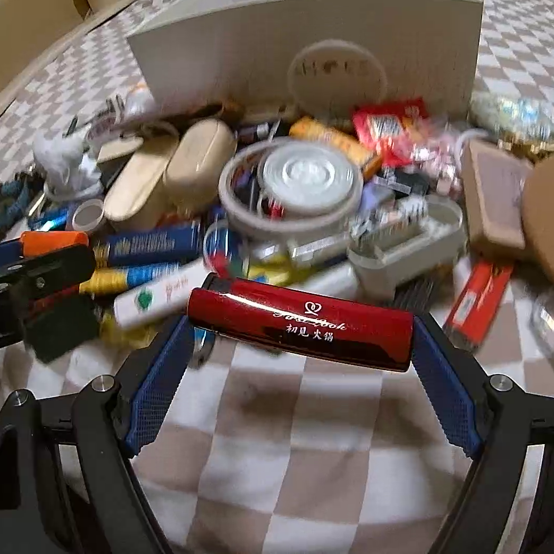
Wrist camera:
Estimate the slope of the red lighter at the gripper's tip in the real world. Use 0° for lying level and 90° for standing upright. 8 degrees
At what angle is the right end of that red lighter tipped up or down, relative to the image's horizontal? 13 degrees down
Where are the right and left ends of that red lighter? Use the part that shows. column 413, row 344 and column 190, row 294
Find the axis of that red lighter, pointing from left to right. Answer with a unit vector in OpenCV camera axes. [0.96, 0.21, -0.19]
